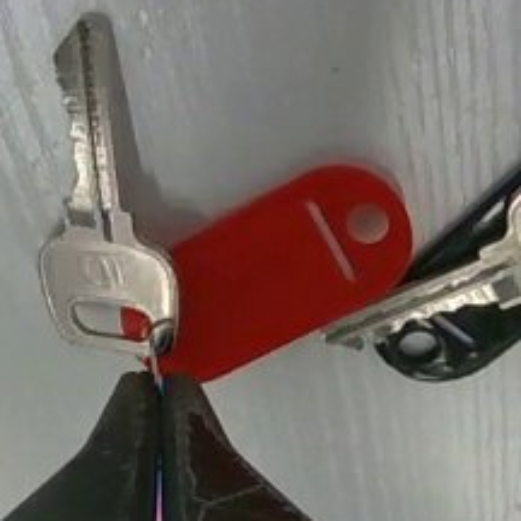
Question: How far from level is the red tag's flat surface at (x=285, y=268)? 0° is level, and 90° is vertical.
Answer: 8°.

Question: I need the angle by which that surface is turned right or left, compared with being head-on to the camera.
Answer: Left by 2°.

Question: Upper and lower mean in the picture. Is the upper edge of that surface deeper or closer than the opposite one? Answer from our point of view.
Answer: Closer.

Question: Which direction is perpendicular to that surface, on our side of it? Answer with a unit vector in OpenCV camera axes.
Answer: (-0.05, 0.41, -0.91)

